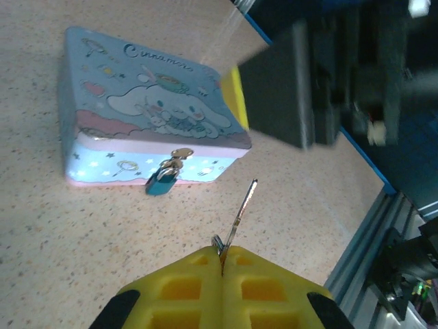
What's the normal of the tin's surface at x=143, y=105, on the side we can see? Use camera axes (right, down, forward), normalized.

x=0.54, y=-0.54, z=-0.65

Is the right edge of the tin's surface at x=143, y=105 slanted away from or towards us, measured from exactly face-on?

Away

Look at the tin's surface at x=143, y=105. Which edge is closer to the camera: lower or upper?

Lower

